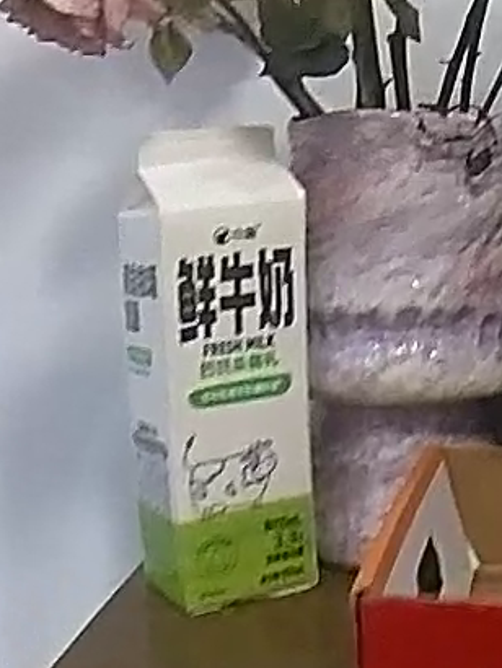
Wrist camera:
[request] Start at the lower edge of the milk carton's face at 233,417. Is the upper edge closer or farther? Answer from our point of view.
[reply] Closer
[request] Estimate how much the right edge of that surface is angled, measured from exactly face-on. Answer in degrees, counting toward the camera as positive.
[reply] -21
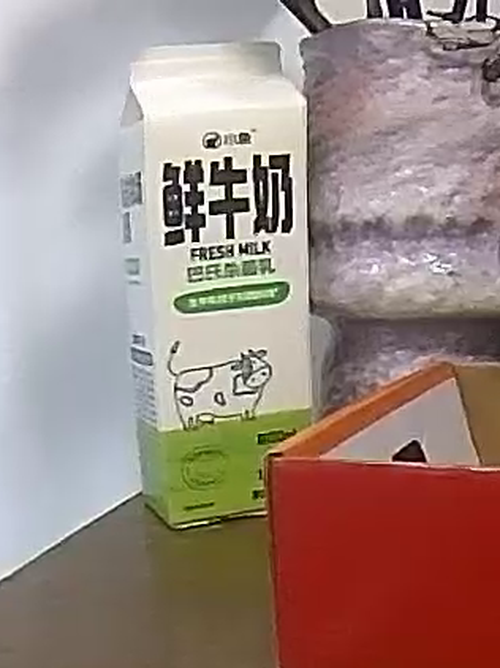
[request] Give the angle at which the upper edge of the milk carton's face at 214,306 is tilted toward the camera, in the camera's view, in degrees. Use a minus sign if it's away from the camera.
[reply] 3
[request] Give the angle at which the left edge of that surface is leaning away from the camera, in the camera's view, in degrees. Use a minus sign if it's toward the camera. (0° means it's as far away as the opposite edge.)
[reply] -13
